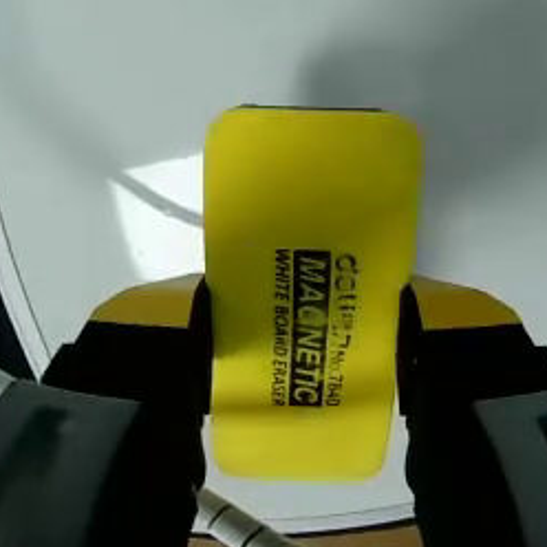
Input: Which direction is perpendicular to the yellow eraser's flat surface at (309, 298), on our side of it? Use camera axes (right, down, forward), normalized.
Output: (-0.04, 0.33, -0.94)
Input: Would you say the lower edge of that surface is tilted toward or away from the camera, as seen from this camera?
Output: away
